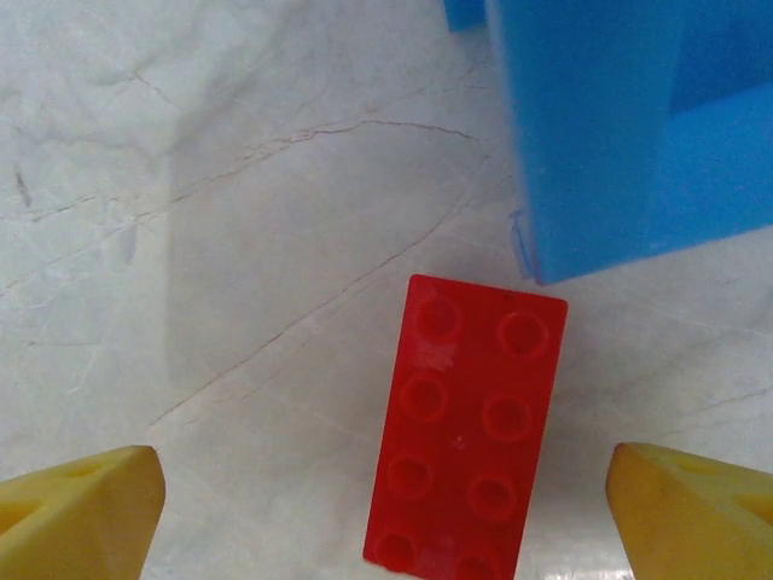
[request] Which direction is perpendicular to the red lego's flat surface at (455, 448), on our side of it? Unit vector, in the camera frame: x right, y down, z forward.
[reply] (-0.22, 0.00, -0.97)
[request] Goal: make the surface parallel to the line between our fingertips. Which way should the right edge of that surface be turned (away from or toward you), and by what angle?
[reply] Turn it 14 degrees away from me.
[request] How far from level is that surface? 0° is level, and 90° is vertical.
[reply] 1 degree.
